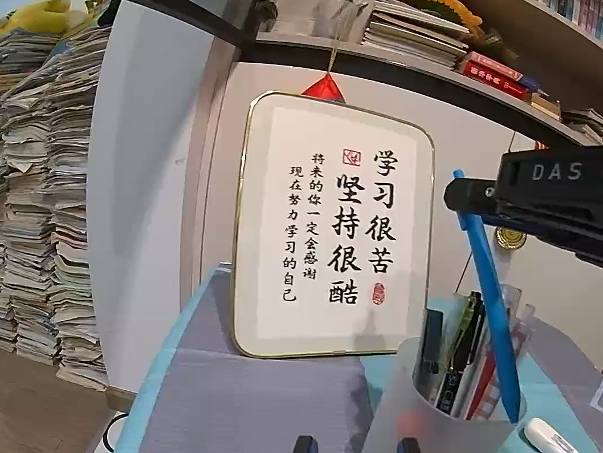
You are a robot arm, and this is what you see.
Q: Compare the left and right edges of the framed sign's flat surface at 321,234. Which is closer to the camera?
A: the left edge
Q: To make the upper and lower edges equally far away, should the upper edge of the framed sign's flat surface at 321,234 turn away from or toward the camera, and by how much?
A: turn it 7° toward the camera
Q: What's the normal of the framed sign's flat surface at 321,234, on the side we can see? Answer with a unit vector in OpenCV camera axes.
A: [0.29, -0.13, -0.95]
